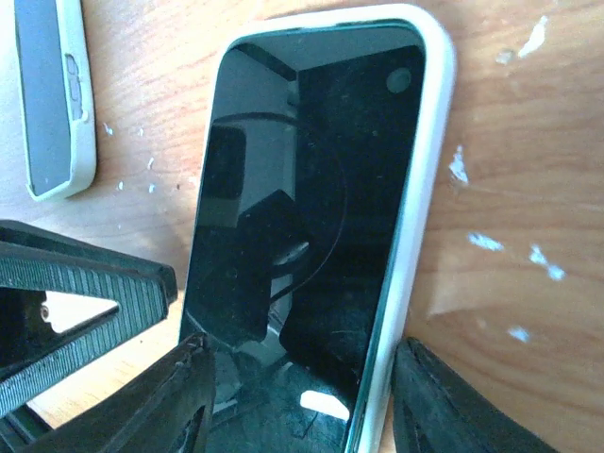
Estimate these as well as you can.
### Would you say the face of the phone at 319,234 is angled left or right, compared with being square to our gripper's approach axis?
Left

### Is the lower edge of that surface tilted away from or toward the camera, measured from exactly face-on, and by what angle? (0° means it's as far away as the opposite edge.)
1 deg away

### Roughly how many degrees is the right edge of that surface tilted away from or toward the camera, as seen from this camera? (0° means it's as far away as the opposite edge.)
35 deg toward

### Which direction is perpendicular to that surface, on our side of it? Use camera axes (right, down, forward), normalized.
(-0.61, 0.00, -0.79)

